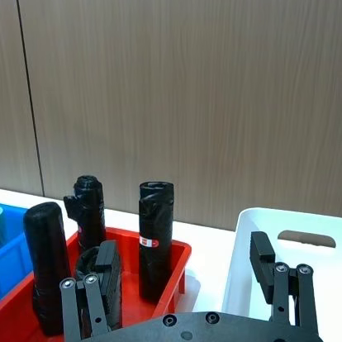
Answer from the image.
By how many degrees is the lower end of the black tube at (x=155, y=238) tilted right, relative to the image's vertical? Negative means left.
-2
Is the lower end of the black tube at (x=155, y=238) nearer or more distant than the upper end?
More distant
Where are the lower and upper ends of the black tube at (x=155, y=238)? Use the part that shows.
(x=153, y=301) and (x=156, y=181)
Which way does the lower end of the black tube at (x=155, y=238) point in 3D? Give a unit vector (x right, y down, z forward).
[-0.03, 0.97, 0.26]
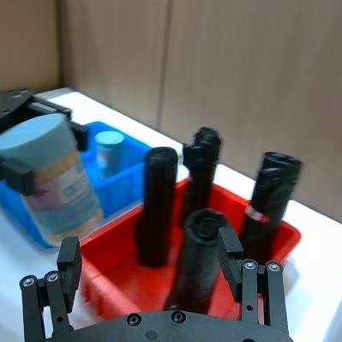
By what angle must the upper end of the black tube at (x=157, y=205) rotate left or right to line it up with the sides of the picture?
Turn it left by 6°
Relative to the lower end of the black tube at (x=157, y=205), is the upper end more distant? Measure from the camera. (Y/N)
N
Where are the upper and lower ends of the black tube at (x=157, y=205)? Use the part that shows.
(x=163, y=147) and (x=151, y=266)
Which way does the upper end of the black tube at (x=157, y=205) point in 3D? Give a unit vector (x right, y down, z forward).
[0.10, -0.85, -0.52]
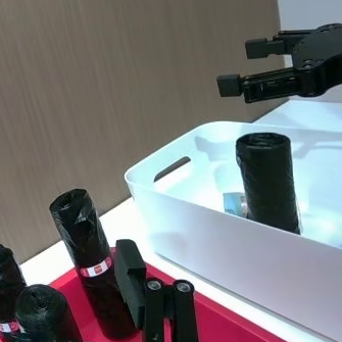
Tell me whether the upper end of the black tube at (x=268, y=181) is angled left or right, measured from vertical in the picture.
Left
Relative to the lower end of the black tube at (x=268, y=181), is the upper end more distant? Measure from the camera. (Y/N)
N
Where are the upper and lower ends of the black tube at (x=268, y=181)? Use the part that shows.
(x=261, y=132) and (x=276, y=233)
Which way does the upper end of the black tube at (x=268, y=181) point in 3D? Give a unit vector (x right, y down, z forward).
[-0.17, -0.86, -0.47]
